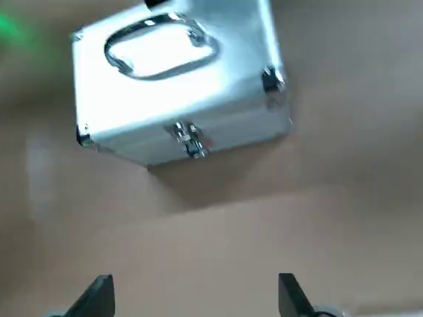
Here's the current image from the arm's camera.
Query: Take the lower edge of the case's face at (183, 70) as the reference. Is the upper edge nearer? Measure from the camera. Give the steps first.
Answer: Normal (right, down, forward): x=-0.28, y=-0.17, z=-0.94
Result: No
